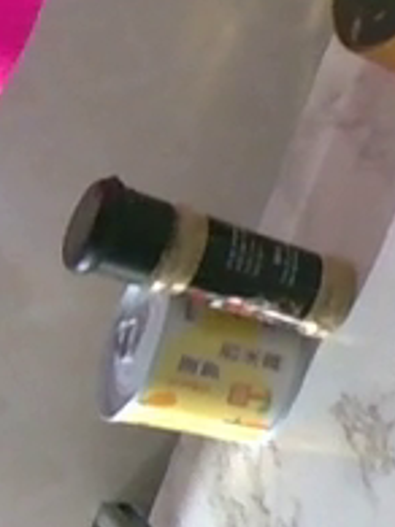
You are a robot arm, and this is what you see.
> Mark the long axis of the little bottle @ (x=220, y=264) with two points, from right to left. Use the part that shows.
(x=352, y=305) and (x=71, y=218)
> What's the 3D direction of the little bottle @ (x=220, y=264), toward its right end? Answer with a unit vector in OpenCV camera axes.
(0.90, 0.30, 0.30)
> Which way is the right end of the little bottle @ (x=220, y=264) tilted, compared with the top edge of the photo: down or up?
Down
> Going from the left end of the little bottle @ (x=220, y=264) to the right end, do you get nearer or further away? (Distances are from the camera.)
Further away
